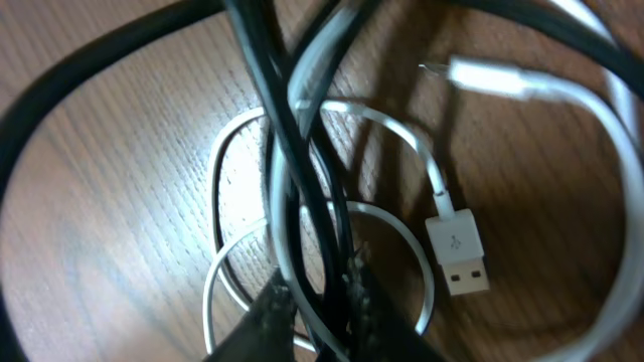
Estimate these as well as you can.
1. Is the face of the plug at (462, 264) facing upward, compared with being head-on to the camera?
No
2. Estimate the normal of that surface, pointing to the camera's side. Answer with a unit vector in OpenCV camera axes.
x=-0.24, y=0.31, z=-0.92
